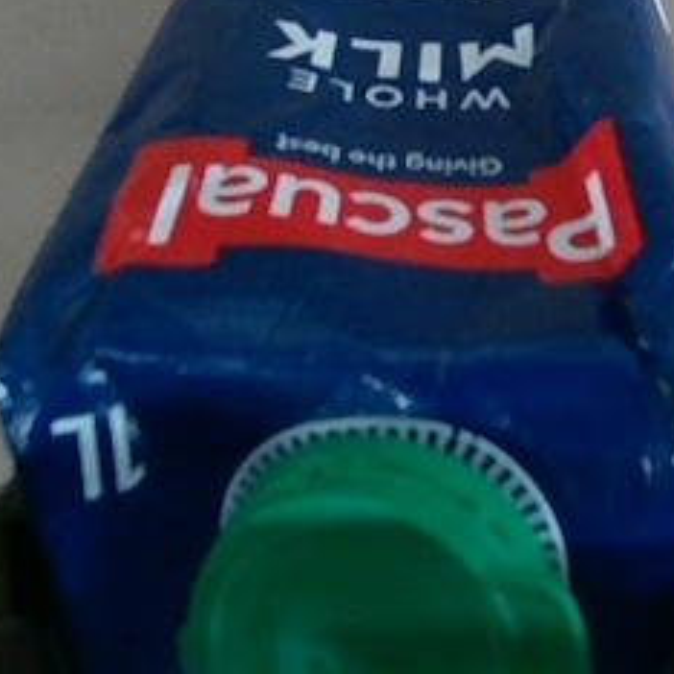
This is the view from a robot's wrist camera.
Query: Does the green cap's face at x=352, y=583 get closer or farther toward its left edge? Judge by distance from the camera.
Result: farther
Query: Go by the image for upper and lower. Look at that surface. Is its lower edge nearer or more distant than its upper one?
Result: more distant
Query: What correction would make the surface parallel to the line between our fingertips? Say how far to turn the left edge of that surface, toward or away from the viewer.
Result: turn it 4 deg toward the viewer
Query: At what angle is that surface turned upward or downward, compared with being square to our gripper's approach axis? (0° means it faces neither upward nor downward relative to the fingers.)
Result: 7 deg downward
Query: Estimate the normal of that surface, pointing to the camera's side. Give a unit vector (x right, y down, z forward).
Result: [-0.18, 0.51, -0.84]
